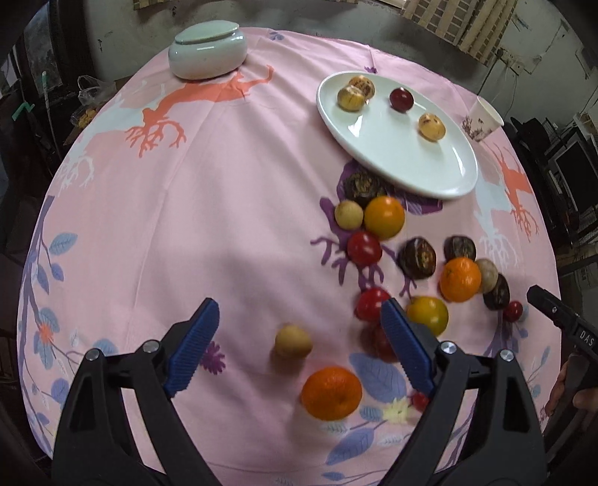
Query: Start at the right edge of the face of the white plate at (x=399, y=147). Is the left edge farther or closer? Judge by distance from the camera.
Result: Closer
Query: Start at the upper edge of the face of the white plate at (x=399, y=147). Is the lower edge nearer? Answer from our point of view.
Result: Yep
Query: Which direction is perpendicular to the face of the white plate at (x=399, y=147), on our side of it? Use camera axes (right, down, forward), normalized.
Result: [0.13, -0.36, -0.92]
